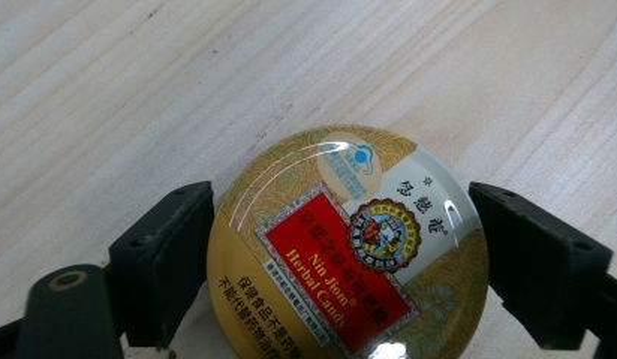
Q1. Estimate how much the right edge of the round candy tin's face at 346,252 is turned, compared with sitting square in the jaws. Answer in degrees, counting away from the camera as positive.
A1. 0

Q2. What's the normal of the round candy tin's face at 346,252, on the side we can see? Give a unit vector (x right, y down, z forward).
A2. x=-0.01, y=-0.08, z=-1.00

